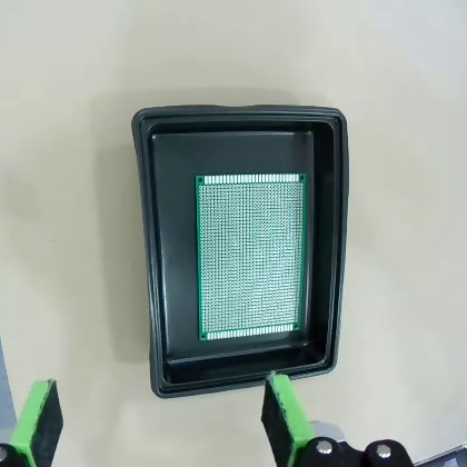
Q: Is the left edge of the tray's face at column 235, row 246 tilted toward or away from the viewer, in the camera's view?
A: toward the viewer
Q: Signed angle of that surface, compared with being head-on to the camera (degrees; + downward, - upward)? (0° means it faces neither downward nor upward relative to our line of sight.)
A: 14
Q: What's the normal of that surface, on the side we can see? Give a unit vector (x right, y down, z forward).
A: [0.27, 0.20, -0.94]
